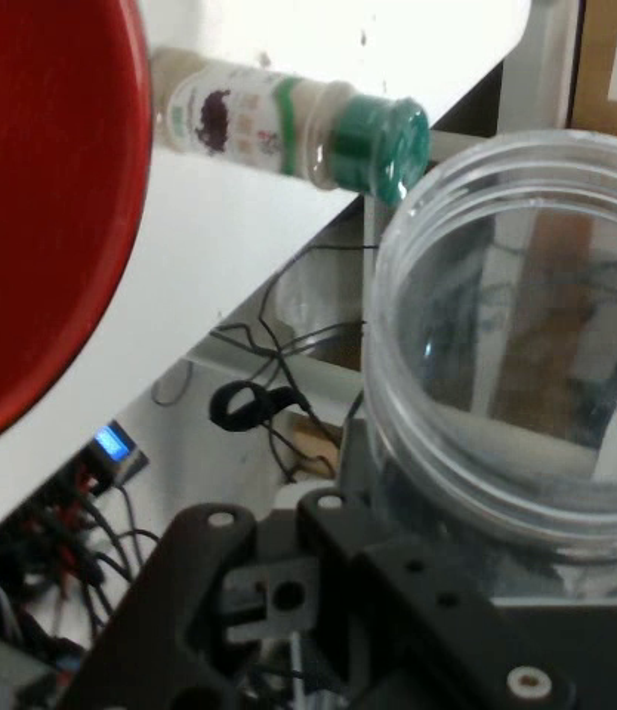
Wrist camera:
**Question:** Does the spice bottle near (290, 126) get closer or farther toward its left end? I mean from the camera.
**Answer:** Farther.

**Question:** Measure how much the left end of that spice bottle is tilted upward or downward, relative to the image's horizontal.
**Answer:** 15° upward.

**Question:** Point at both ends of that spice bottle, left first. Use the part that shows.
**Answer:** (147, 88) and (427, 161)

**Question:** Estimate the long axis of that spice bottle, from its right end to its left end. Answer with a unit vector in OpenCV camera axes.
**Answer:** [-0.87, -0.31, 0.39]

